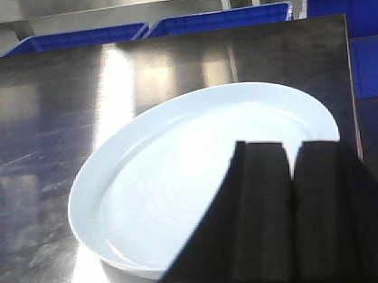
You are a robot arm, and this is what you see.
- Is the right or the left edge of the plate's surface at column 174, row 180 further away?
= left
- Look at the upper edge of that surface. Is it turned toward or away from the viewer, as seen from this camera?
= away
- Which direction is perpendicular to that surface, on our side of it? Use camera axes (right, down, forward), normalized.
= (-0.27, -0.76, -0.59)
